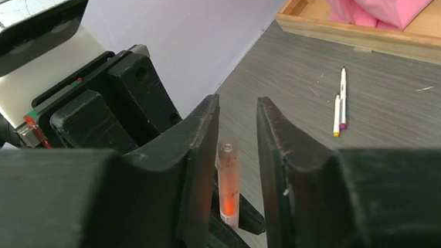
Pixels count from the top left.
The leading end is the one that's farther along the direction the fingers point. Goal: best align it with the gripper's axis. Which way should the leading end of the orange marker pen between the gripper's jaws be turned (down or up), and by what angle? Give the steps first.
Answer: Ends: upper x=227, y=138; lower x=229, y=228
Axis, lower to upper (right, down, forward): (-0.03, -0.70, -0.71)
Fingers: (0.04, -0.87, 0.49)
Result: turn it 75 degrees down
